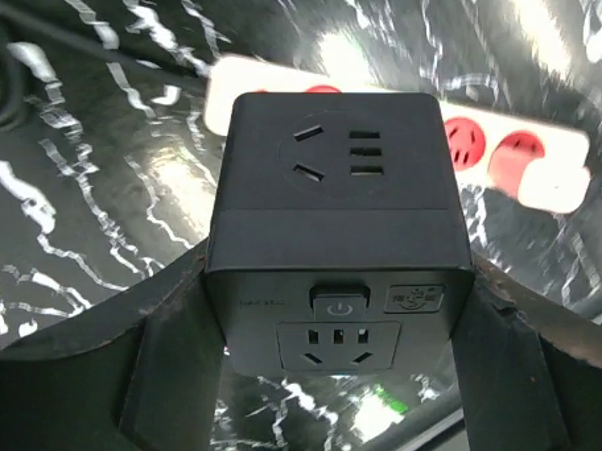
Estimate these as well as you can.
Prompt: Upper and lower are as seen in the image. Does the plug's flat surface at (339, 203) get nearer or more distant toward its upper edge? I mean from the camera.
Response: more distant

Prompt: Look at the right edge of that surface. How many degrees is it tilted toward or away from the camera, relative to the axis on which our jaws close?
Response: away by 1 deg

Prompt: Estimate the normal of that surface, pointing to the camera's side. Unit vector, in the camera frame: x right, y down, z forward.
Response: x=-0.04, y=-0.57, z=-0.82

